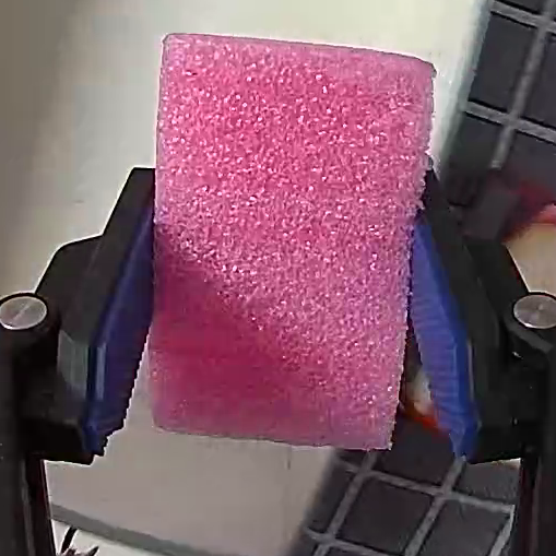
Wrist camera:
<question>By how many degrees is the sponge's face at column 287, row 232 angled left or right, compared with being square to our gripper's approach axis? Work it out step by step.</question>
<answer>Normal (right, down, forward): (0.00, 0.34, -0.94)
Fingers: (0.00, -0.61, 0.79)
Result: 0°</answer>
